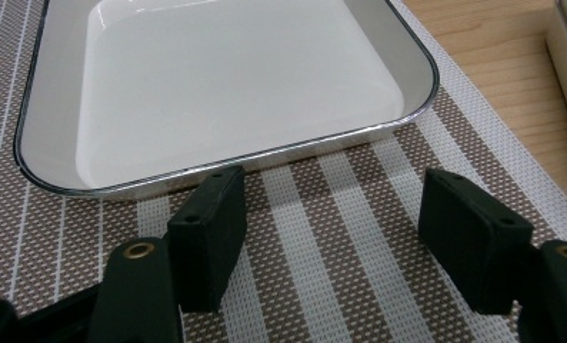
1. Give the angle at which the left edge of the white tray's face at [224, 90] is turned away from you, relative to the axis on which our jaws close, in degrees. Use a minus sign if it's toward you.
2
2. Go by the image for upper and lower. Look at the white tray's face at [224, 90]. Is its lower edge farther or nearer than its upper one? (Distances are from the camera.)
nearer
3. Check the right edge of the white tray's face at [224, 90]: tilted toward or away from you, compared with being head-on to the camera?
toward me
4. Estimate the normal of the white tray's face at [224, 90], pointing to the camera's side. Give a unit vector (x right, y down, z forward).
[-0.08, -0.48, -0.87]
